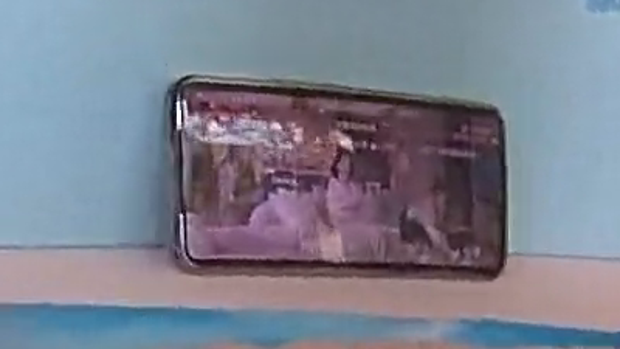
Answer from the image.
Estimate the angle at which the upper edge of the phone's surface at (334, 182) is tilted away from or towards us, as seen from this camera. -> 3° away from us
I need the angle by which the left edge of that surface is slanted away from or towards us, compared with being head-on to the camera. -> 31° towards us
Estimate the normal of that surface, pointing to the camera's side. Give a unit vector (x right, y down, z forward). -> x=0.49, y=-0.06, z=-0.87
